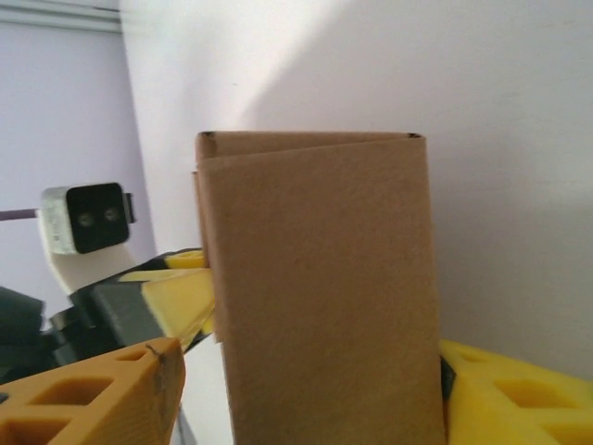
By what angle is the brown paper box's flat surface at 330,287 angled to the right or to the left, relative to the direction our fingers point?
14 degrees right

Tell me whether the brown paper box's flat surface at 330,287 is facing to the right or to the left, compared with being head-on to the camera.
Right

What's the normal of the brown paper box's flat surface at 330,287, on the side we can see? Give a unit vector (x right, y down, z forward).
[0.21, 0.07, -0.98]

